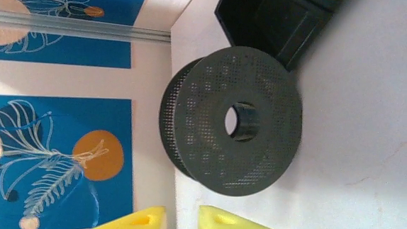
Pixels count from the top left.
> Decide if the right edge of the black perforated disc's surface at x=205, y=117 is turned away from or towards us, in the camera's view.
Away
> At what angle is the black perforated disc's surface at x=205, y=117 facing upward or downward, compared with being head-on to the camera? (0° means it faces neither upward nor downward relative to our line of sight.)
Down by 3°
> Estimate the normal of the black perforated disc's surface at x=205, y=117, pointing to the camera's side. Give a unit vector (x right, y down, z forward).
[0.44, 0.04, -0.90]
